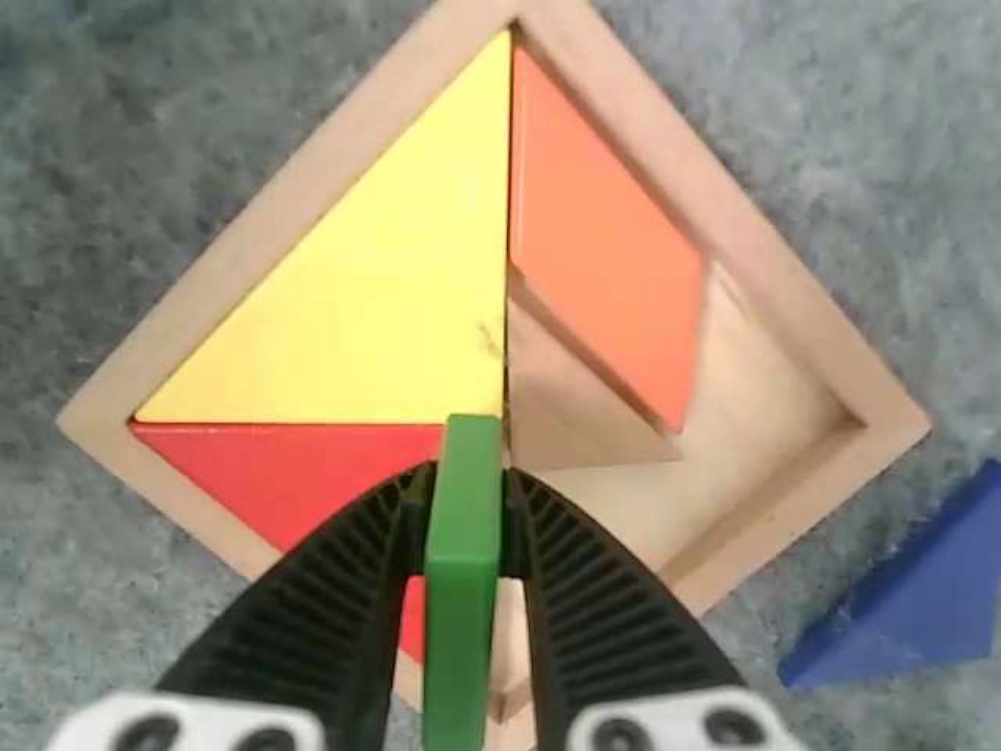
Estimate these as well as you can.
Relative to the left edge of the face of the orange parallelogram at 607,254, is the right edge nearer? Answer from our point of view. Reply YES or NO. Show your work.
Normal (right, down, forward): (0.12, 0.28, -0.95)
Result: NO
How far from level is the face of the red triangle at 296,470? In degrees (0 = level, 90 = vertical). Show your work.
Normal (right, down, forward): (0.08, 0.32, -0.94)
Up: (0.05, 0.25, -0.97)
Result: 4°
